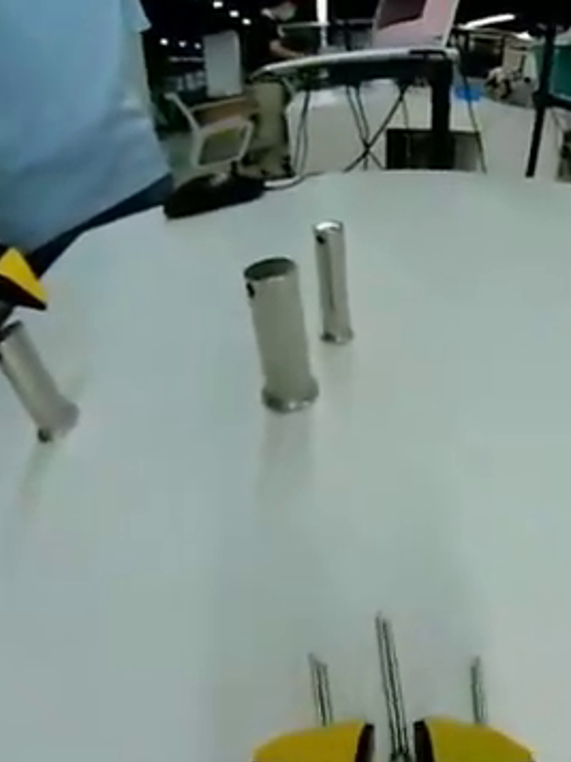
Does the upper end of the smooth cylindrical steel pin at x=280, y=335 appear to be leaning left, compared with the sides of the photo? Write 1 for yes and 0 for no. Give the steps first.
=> Ends: upper x=267, y=259; lower x=295, y=411
Result: 1
